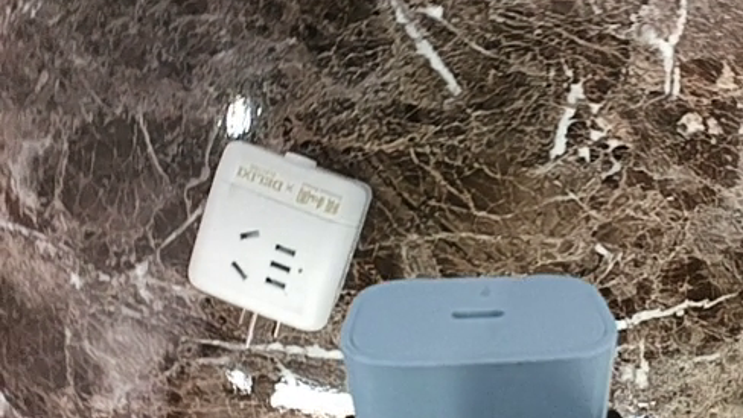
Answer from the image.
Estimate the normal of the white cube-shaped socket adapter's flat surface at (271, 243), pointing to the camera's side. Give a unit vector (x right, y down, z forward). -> x=-0.07, y=0.06, z=-1.00
